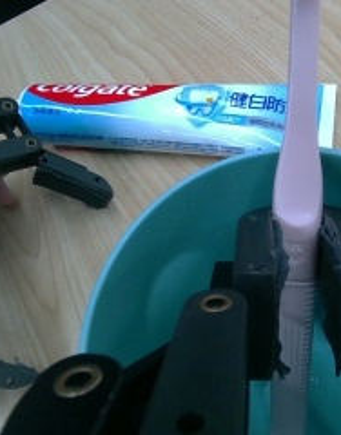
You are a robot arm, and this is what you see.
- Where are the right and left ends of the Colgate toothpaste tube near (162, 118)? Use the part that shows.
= (285, 122) and (20, 113)
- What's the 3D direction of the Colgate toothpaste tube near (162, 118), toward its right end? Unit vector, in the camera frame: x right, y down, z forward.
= x=0.93, y=0.07, z=-0.37
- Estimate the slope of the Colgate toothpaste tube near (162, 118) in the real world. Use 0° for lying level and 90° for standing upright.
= 5°
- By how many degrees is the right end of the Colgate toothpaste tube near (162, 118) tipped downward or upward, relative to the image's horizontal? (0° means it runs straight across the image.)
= down by 2°
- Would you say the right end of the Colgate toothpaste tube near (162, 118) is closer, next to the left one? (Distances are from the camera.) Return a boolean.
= true
